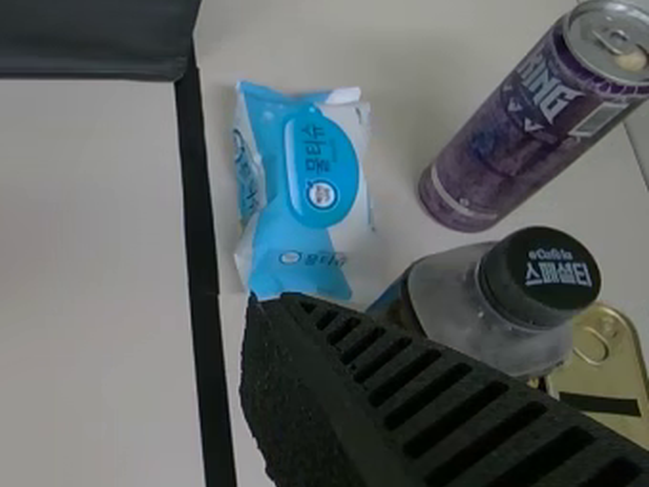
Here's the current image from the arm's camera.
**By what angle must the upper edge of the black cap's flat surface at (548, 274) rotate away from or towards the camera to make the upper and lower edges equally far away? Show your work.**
Normal (right, down, forward): x=0.31, y=-0.42, z=-0.85
Result: Turn it towards the camera by 27 degrees

